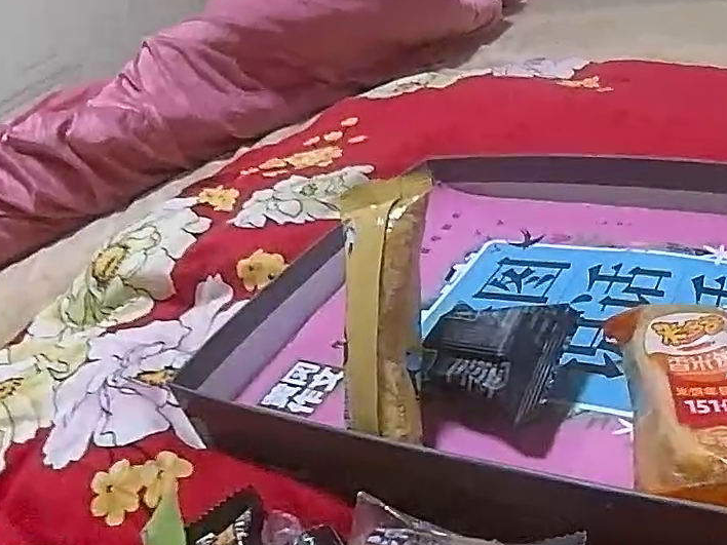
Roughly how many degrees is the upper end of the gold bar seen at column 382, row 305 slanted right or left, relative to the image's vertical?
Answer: 3 deg right
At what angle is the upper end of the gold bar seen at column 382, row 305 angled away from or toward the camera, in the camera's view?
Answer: 20 deg away
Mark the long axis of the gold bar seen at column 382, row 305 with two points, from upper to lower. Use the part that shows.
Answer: column 390, row 167 and column 377, row 443
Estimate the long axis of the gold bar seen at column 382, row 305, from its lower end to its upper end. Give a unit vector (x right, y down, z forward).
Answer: x=0.05, y=-0.93, z=0.37
